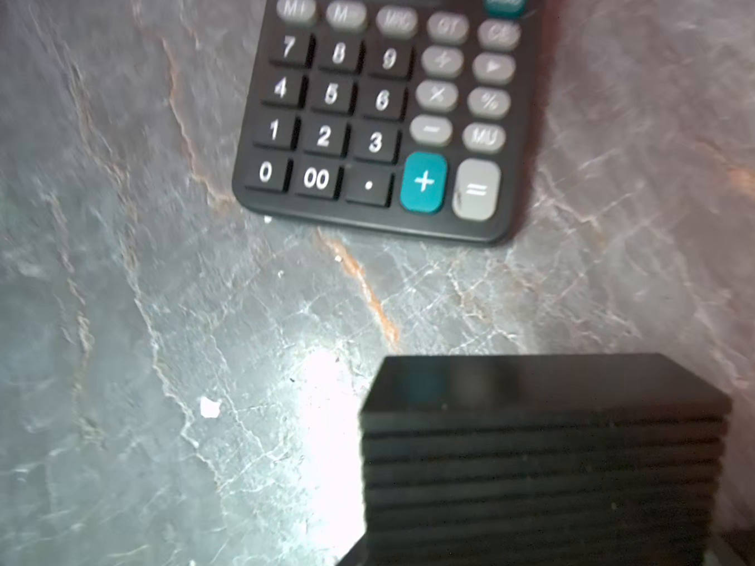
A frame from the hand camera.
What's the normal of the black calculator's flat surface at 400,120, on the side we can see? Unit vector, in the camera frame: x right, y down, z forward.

x=-0.38, y=-0.17, z=-0.91

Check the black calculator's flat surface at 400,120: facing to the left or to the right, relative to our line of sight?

To the left.

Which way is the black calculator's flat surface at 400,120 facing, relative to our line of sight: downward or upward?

Upward.

